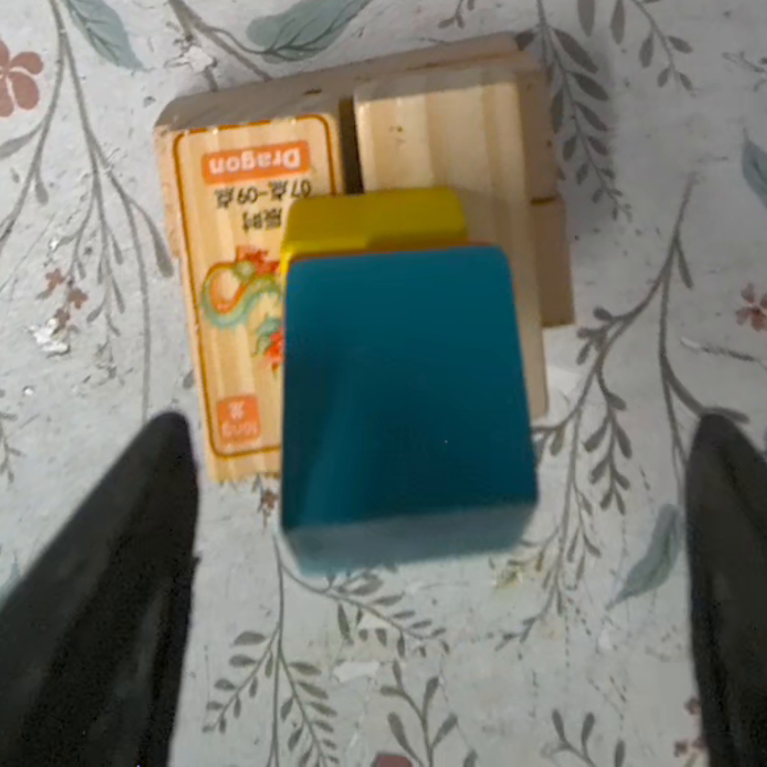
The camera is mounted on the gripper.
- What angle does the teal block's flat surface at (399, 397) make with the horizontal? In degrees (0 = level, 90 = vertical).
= 45 degrees
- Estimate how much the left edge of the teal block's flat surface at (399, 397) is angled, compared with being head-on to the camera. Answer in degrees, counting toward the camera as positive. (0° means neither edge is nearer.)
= -5
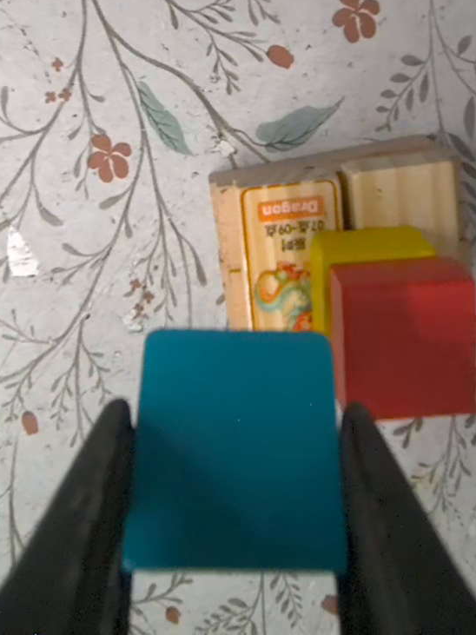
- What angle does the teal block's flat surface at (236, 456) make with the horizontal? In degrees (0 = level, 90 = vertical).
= 34 degrees
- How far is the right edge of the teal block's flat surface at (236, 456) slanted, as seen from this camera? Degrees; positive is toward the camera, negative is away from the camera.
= -1
